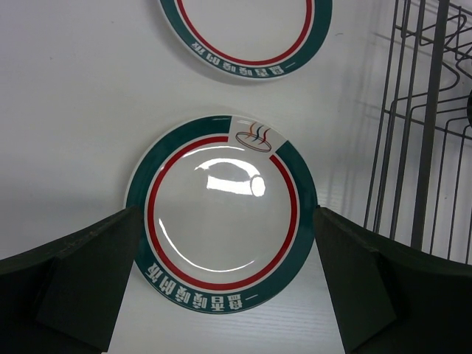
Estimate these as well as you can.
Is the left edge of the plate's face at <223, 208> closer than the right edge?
yes
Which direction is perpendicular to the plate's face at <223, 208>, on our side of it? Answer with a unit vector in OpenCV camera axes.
x=0.23, y=-0.04, z=-0.97
